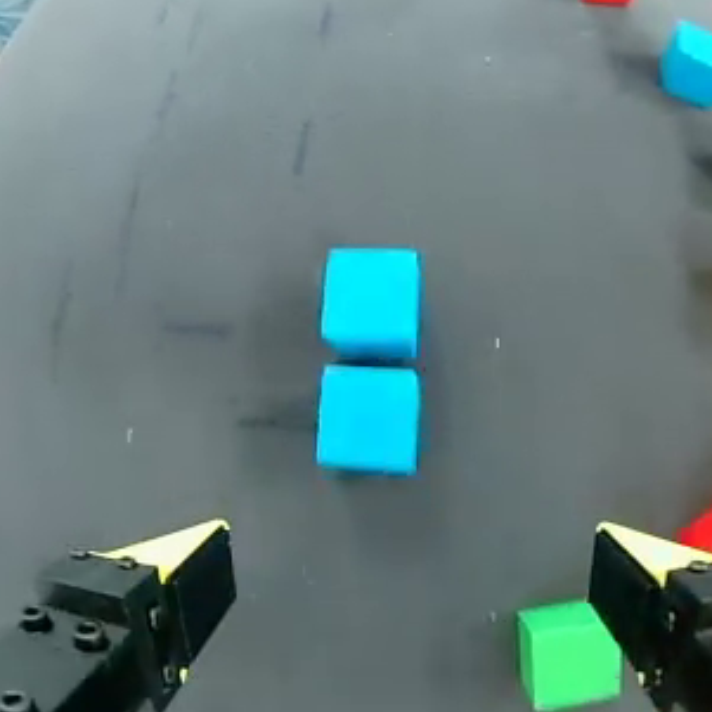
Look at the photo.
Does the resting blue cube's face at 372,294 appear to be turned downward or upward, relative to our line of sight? Upward.
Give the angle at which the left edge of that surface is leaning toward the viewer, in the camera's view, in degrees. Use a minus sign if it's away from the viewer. -7
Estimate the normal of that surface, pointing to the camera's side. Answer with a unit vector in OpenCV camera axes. x=-0.14, y=-0.18, z=-0.97
